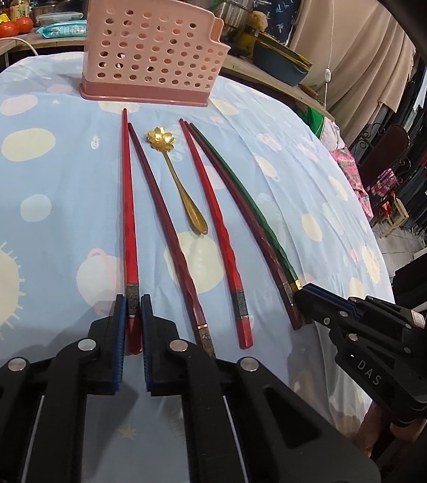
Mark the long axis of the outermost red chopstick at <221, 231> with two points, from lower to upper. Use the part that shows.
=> <247, 348> and <180, 119>
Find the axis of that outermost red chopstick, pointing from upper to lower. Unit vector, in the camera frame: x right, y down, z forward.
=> x=0.23, y=0.88, z=-0.42
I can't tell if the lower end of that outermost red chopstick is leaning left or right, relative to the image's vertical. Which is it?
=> Right.
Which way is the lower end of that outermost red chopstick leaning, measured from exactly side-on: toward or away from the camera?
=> Toward.
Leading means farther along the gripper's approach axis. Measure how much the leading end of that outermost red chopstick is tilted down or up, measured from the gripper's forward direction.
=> 46° up.
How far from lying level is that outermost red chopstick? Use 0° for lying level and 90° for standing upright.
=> 0°.
